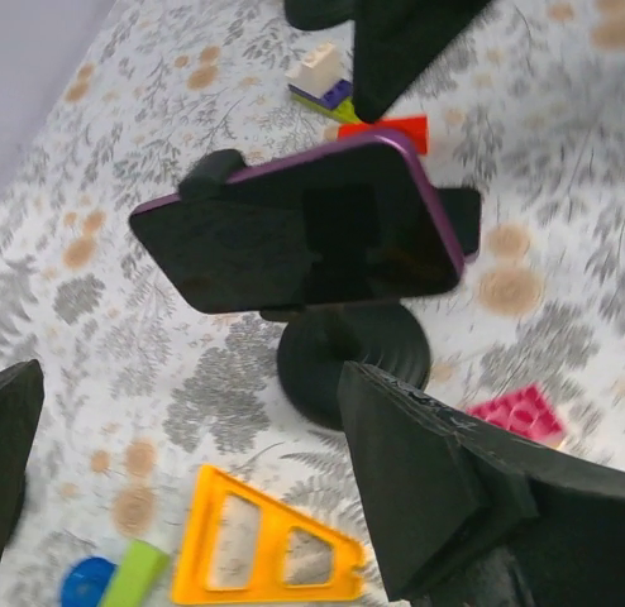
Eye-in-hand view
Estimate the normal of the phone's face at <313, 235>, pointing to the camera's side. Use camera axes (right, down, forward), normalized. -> (-0.36, 0.71, -0.61)
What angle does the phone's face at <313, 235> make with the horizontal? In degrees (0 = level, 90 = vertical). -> 75 degrees
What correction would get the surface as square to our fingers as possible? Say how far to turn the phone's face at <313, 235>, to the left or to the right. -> turn it 28 degrees right
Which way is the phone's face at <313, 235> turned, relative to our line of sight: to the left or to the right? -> left
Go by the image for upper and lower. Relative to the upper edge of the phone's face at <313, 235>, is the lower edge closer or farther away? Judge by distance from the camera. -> farther away
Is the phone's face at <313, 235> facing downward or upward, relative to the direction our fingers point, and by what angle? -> 4 degrees down
